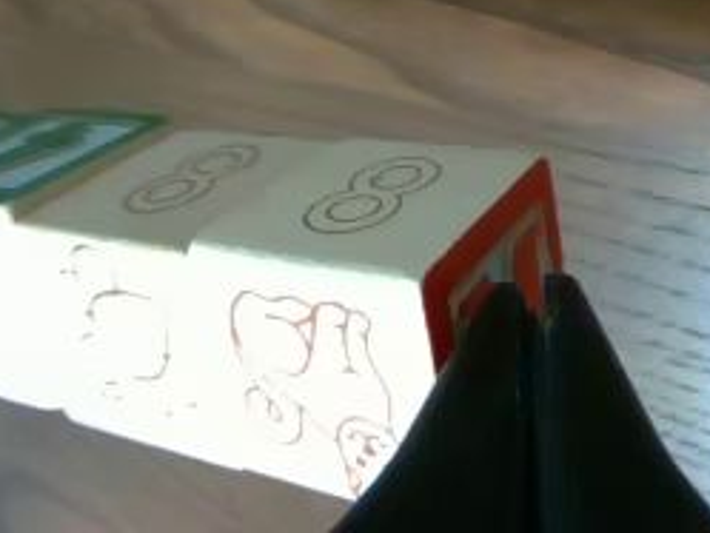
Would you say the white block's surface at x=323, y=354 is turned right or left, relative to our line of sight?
Left.

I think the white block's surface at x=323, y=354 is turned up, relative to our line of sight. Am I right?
No.

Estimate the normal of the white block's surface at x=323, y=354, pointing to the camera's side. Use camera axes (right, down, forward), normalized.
x=-0.54, y=0.47, z=-0.70

